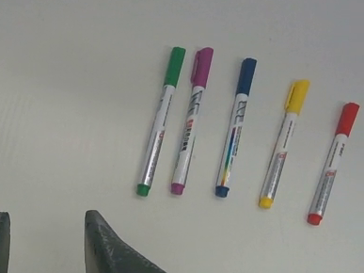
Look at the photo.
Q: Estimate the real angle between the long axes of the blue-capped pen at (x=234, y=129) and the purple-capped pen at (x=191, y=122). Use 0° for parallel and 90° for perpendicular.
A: 2°
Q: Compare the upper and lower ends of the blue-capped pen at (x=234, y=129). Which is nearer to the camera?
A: the lower end
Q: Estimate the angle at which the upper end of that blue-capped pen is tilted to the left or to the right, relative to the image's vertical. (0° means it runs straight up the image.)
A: to the right by 12°
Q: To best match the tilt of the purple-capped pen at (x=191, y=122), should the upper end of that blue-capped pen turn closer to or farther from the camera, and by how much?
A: 0°
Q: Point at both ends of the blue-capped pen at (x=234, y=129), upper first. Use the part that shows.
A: (x=249, y=58) and (x=220, y=197)
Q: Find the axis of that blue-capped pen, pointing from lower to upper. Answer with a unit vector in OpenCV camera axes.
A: [0.21, -0.90, 0.37]
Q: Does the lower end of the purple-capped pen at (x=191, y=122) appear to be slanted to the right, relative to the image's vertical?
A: no
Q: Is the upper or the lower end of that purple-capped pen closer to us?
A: the lower end
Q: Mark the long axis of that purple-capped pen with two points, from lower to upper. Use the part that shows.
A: (x=177, y=194) and (x=205, y=47)
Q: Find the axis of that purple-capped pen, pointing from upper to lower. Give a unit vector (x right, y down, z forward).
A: [-0.17, 0.91, -0.37]
